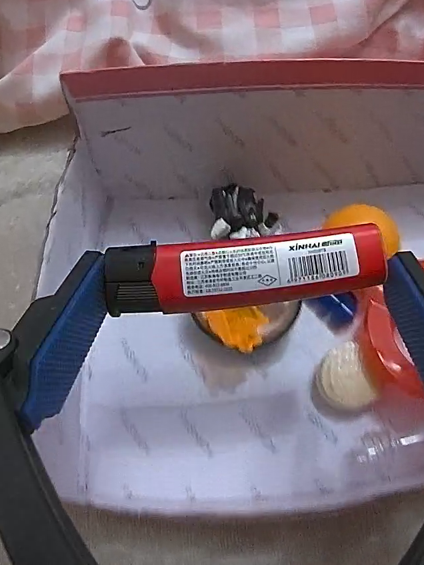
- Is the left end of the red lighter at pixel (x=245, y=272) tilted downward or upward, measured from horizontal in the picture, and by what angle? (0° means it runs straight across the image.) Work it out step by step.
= Ends: left (x=104, y=285); right (x=384, y=249)
Result: down by 7 degrees
